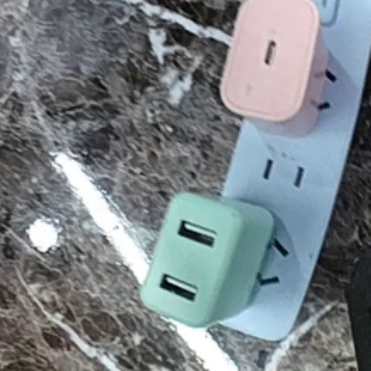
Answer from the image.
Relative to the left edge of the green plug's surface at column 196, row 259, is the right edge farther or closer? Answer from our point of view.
Closer.
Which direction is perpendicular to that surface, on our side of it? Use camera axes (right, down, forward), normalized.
[-0.41, -0.09, -0.91]
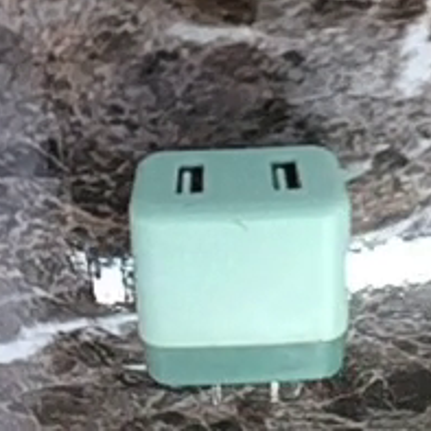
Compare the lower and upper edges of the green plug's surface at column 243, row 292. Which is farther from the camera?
Lower.
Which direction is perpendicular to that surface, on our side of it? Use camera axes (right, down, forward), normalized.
[-0.02, 0.52, -0.86]
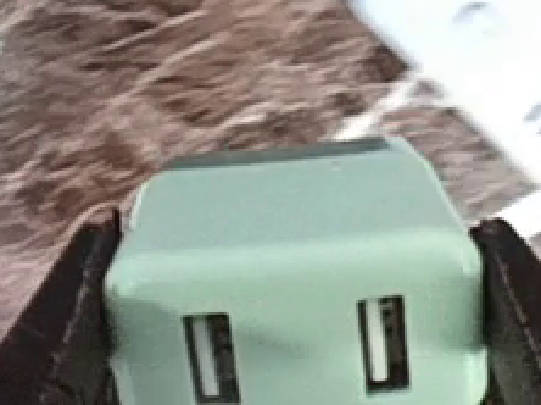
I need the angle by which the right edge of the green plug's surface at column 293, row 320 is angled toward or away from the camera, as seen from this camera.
Away by 1 degree.
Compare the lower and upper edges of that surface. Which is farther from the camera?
Lower.
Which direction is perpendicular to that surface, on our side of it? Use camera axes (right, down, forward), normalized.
[-0.01, 0.32, -0.95]
